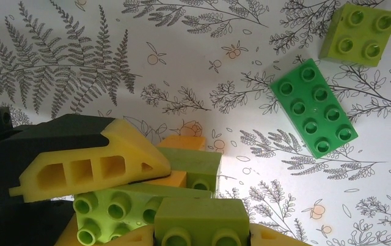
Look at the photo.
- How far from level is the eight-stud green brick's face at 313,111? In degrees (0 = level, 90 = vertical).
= 1 deg
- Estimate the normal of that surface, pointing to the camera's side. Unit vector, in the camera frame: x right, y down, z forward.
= (-0.16, 0.15, -0.97)
